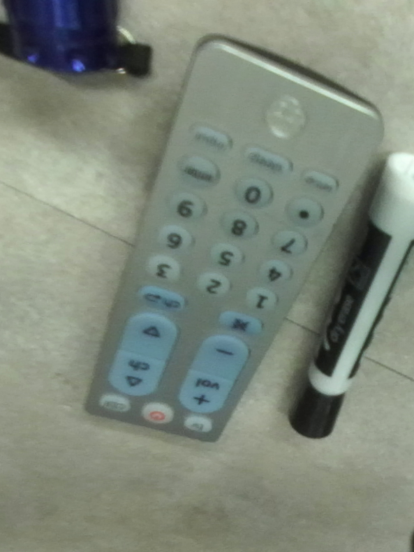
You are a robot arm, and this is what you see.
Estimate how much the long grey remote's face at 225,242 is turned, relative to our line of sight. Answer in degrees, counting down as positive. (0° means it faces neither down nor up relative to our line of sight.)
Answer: 40
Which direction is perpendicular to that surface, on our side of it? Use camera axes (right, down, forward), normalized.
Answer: x=-0.16, y=0.66, z=-0.73
